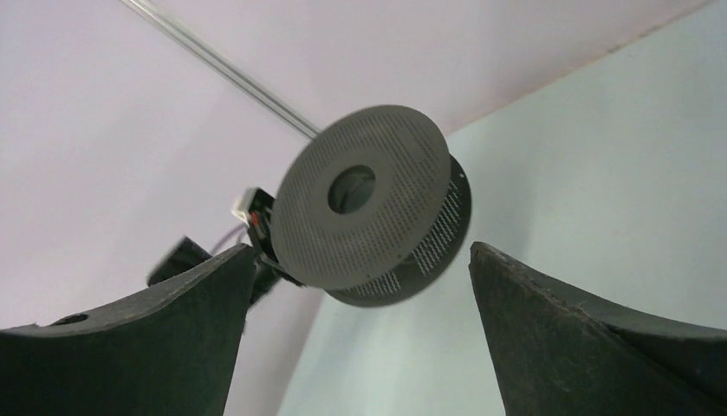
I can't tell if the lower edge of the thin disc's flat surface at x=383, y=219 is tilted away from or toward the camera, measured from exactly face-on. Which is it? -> Toward.
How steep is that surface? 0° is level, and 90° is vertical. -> 25 degrees.
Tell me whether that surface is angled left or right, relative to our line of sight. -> Left.
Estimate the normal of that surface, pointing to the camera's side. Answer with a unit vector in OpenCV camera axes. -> [-0.51, -0.42, -0.75]
